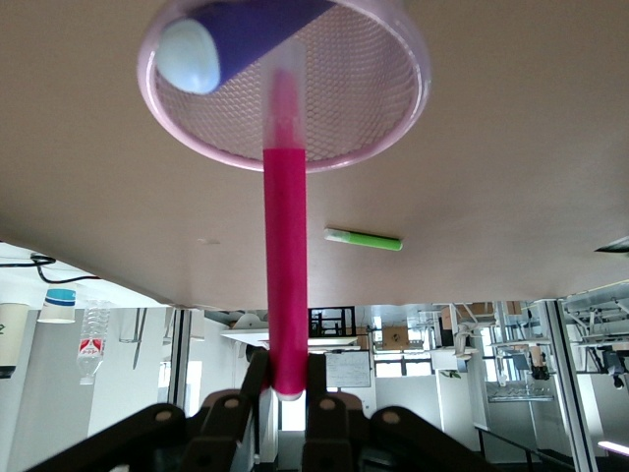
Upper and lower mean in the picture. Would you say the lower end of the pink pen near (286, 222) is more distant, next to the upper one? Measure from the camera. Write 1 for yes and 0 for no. 1
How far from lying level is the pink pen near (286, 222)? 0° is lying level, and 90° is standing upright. 60 degrees.
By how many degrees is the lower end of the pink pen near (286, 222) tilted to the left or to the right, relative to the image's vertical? 1 degree to the right.
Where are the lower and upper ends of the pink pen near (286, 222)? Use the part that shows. (291, 399) and (282, 39)
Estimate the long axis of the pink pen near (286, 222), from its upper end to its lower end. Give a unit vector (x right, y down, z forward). x=0.01, y=0.98, z=0.19
